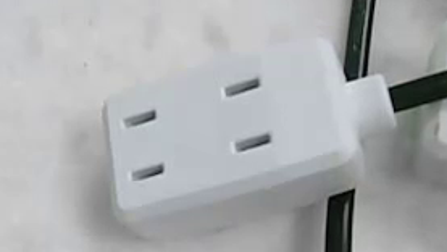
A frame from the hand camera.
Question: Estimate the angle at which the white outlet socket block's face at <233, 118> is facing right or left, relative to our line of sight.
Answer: 11 degrees left

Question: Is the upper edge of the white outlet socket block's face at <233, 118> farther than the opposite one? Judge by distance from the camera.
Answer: Yes

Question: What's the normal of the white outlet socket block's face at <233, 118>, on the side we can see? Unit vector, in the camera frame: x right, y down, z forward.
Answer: x=-0.18, y=-0.35, z=-0.92

